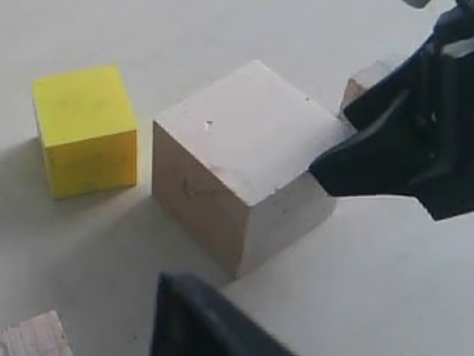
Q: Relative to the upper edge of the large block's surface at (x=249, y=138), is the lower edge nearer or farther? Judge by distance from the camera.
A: Nearer.
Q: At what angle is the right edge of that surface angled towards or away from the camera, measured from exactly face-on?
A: Away from the camera by 8 degrees.
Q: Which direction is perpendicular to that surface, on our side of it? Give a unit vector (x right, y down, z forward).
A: [0.10, -0.59, -0.80]
